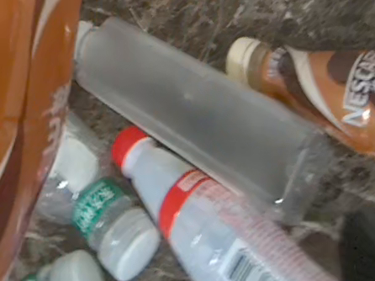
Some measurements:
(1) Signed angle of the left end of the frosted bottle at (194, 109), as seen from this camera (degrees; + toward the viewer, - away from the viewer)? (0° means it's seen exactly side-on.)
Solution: -26
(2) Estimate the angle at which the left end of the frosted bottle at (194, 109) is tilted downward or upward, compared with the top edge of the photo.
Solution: 33 degrees up
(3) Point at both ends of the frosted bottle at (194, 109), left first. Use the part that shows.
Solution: (79, 35) and (327, 195)
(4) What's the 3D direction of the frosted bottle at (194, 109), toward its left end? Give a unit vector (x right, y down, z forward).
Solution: [-0.78, -0.47, 0.40]
